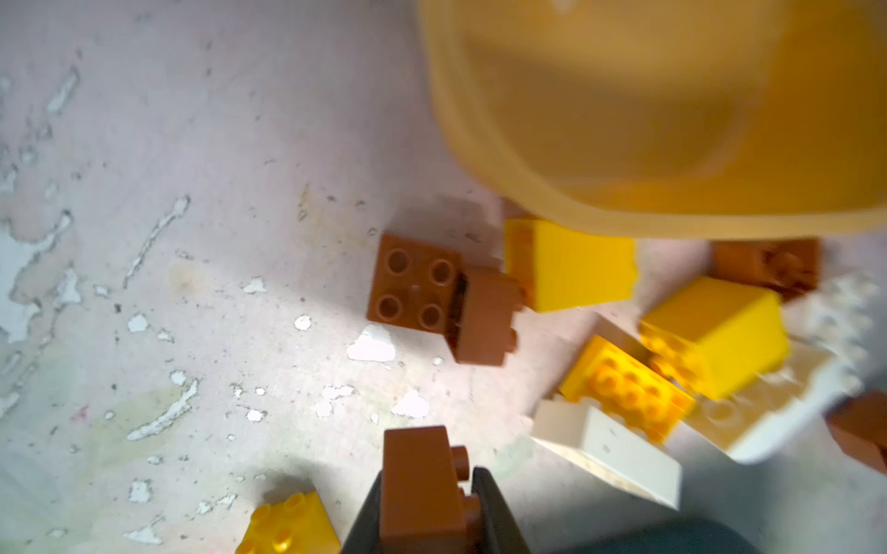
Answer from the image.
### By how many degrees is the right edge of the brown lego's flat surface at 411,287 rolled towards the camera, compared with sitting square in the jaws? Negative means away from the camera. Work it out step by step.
Normal (right, down, forward): (0.15, 0.14, -0.98)
Line between the fingertips: (1.00, 0.00, 0.04)
Result: -6

